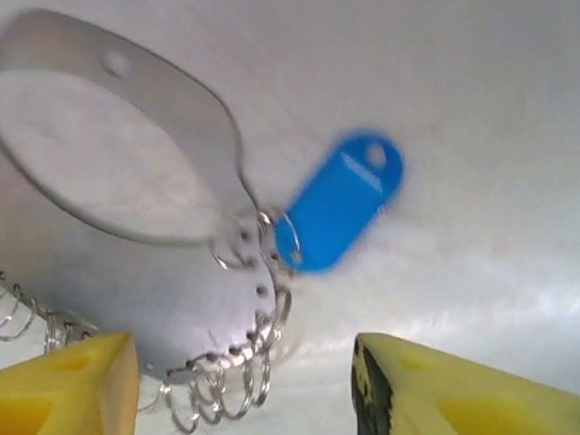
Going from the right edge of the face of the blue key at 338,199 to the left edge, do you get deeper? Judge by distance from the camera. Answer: Yes.
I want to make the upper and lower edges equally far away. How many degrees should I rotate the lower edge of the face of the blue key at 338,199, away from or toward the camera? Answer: Turn it 13 deg toward the camera.
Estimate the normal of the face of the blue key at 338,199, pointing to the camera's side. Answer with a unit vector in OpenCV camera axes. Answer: x=-0.31, y=0.25, z=-0.91
